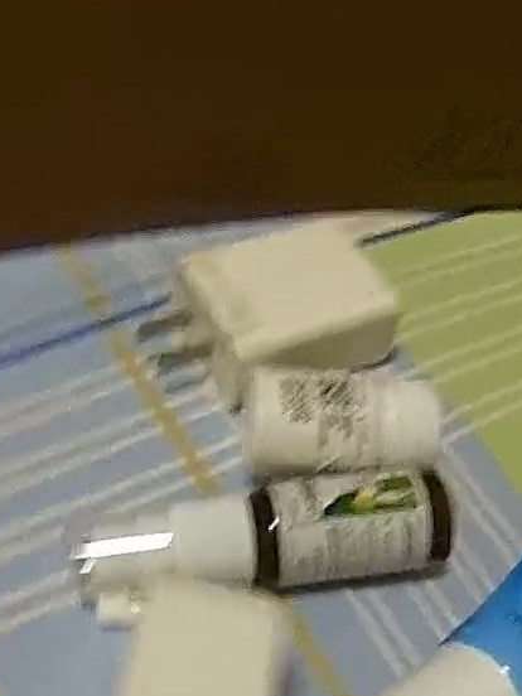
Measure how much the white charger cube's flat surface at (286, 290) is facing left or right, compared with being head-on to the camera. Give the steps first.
Normal (right, down, forward): x=0.11, y=-0.63, z=-0.77
Result: 10° right.
